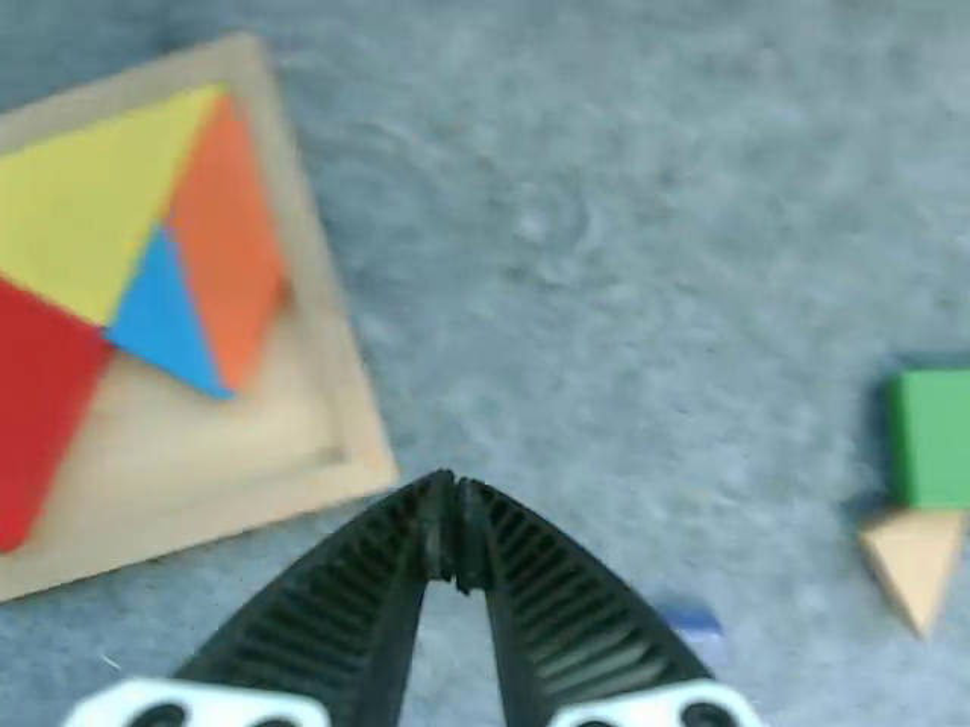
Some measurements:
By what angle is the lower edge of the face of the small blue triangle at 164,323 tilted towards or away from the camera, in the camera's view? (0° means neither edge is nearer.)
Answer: 2° away.
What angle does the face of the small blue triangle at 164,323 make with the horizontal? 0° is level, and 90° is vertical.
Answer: 2°.
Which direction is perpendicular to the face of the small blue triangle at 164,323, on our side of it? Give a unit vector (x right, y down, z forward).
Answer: x=-0.03, y=0.08, z=-1.00
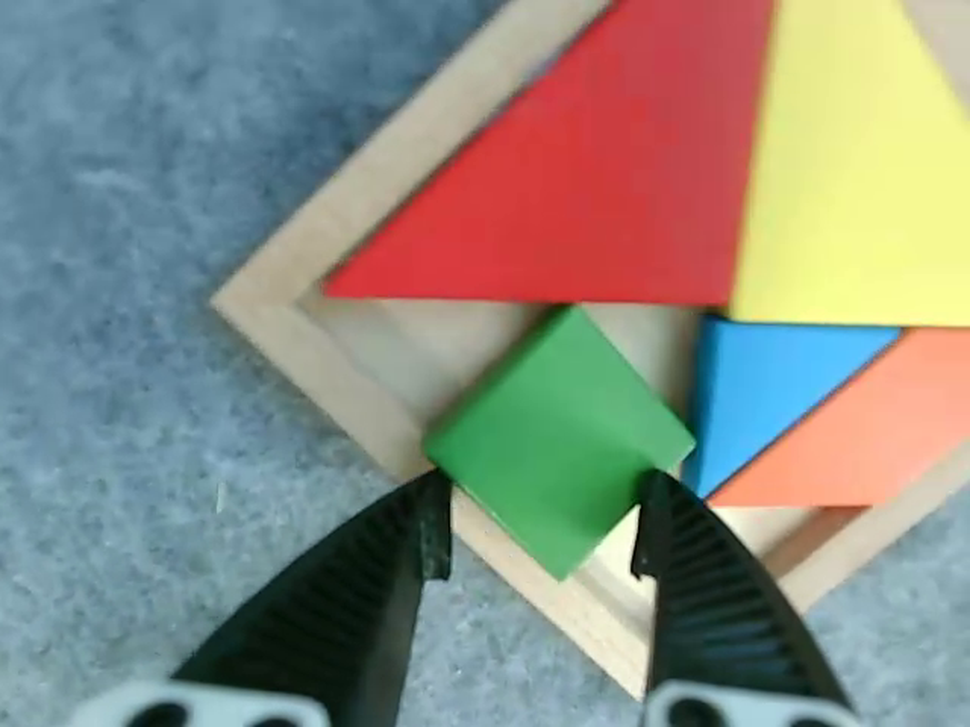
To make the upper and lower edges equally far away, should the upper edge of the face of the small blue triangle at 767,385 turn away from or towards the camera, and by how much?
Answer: Turn it 20° away from the camera.
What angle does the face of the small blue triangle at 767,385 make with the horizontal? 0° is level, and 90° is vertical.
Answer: 1°.
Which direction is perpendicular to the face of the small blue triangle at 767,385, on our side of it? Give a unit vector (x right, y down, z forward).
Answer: x=0.06, y=0.28, z=-0.96
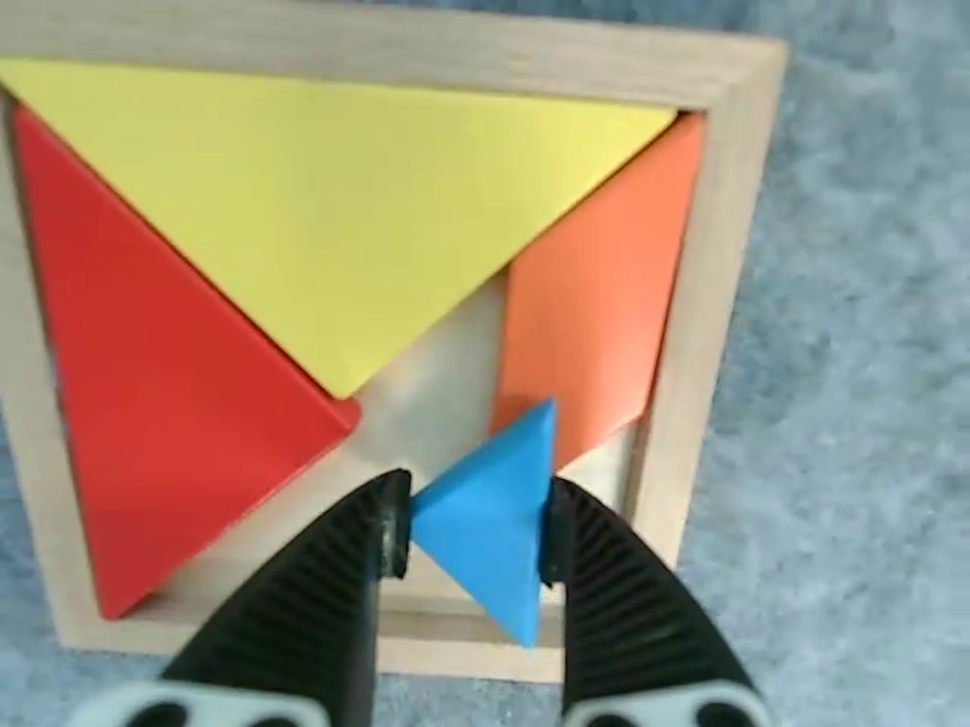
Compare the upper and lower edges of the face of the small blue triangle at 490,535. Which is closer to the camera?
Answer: Upper.
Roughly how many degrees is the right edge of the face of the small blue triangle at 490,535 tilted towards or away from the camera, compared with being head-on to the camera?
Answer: 6° towards.
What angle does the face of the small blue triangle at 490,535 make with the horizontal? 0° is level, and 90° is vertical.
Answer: 5°.
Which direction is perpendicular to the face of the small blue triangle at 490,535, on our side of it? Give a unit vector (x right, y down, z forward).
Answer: x=-0.10, y=0.30, z=-0.95
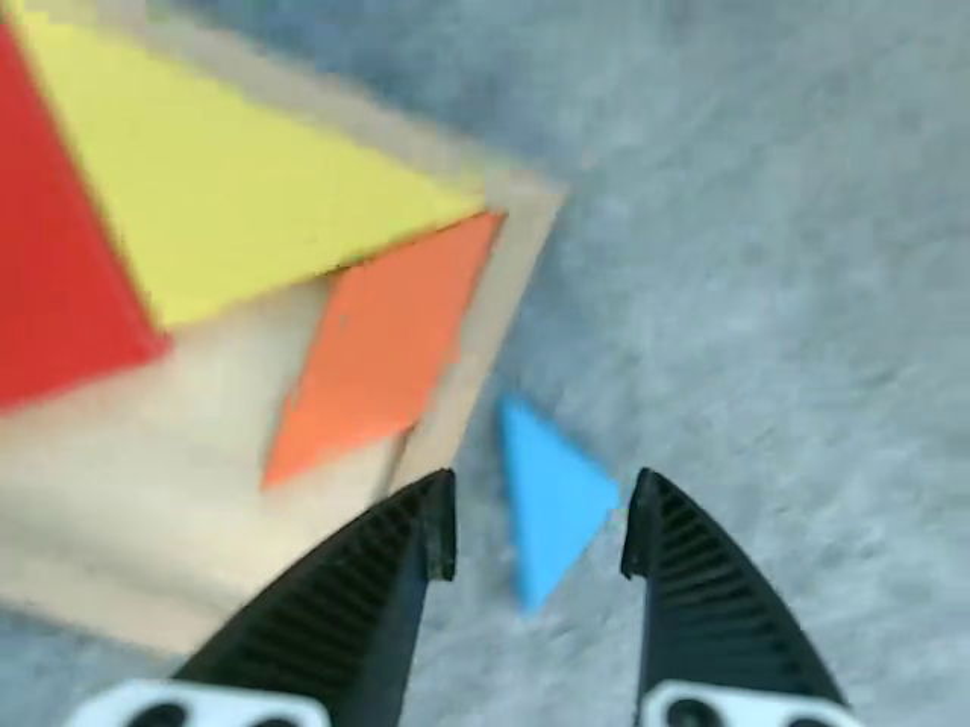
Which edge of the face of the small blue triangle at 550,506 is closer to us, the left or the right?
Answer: Left.
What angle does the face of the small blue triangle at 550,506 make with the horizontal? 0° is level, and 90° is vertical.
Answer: 2°.
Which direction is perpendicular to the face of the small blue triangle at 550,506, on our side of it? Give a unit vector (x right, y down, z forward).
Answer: x=0.13, y=0.05, z=-0.99
